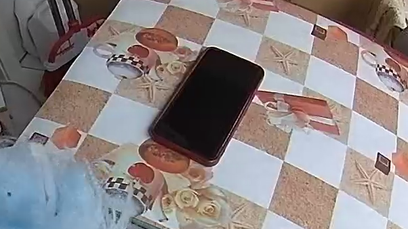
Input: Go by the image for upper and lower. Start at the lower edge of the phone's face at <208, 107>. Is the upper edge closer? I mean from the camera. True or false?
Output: False.
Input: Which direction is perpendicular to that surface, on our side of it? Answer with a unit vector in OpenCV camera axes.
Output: x=0.11, y=-0.63, z=-0.77
